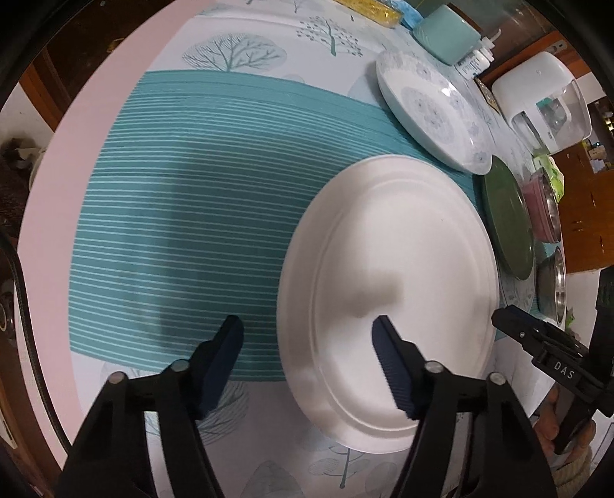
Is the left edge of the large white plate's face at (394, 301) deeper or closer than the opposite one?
Closer.
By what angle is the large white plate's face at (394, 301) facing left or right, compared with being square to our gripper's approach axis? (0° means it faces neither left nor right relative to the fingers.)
Right by 19 degrees.
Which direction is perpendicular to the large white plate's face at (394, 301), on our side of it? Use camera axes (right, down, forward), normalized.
x=0.32, y=-0.15, z=-0.93
